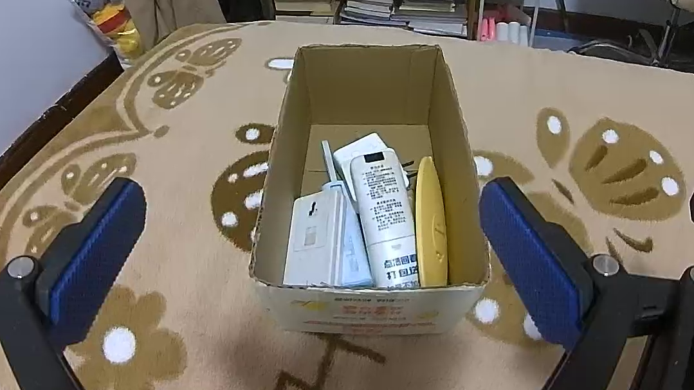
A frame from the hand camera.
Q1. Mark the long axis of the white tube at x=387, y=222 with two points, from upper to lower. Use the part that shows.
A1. x=372, y=152 and x=401, y=291

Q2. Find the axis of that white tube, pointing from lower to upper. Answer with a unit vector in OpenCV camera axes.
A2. x=-0.17, y=-0.92, z=0.35

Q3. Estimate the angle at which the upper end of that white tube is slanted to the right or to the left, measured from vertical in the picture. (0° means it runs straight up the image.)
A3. left by 12°

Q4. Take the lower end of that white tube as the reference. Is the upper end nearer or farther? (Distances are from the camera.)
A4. farther

